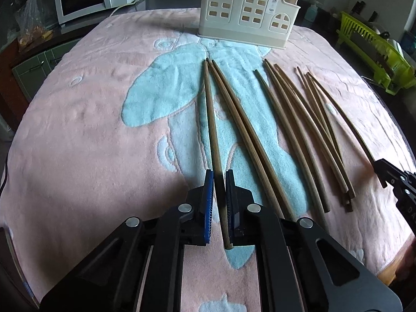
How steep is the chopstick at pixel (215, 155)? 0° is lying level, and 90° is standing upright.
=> 1°.
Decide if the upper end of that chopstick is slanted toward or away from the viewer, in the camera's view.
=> Away.
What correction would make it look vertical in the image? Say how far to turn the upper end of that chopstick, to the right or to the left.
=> Turn it right by 7°.
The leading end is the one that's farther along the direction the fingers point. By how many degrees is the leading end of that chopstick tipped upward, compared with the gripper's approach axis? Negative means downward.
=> 39
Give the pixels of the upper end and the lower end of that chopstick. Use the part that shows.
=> (204, 60) and (228, 249)
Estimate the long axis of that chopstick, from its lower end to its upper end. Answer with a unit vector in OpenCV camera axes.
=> x=-0.08, y=-0.88, z=0.46
